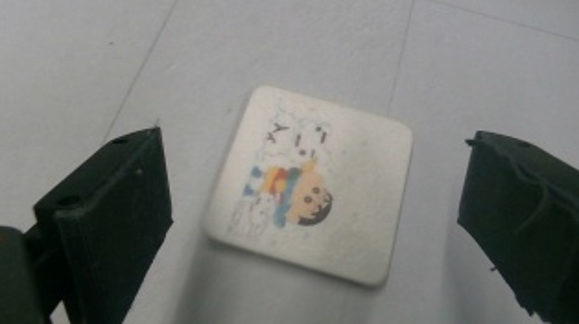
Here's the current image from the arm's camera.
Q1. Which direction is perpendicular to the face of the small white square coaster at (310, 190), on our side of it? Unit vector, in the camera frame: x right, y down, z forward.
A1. [0.09, -0.41, -0.91]

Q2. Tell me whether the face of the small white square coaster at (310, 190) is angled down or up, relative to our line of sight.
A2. Up.

